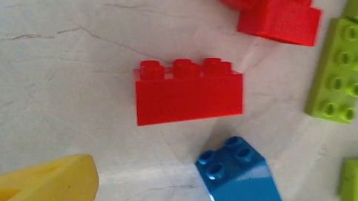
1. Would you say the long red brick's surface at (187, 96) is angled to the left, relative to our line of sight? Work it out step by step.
Normal (right, down, forward): (0.17, 0.25, -0.95)
Result: No.
